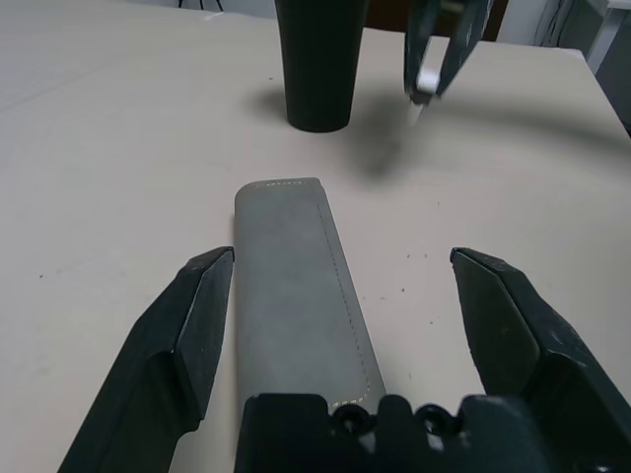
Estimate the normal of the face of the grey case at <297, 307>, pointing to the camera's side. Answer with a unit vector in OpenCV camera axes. x=0.05, y=-0.73, z=-0.68
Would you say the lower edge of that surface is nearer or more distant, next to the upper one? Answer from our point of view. Nearer.
